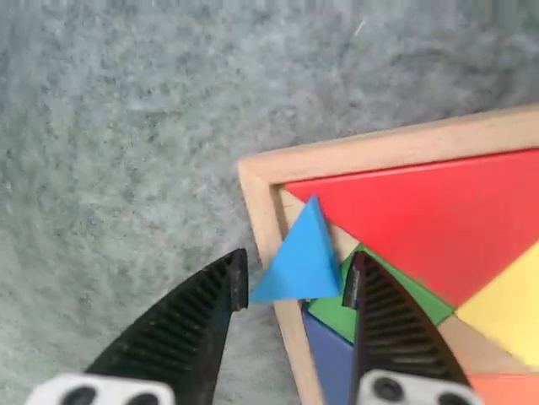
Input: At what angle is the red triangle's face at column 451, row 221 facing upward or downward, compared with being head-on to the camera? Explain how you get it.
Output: Normal (right, down, forward): [-0.31, 0.37, -0.88]
Result: Down by 24 degrees.
